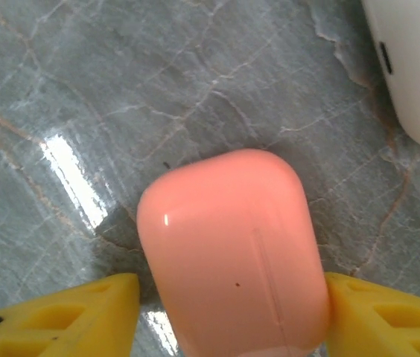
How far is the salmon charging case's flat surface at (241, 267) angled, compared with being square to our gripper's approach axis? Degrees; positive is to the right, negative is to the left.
1
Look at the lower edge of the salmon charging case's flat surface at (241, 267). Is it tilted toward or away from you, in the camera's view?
away
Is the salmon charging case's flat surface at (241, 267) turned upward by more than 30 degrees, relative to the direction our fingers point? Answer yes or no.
no
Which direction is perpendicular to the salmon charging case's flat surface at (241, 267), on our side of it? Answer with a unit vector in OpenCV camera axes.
[-0.05, 0.18, -0.98]
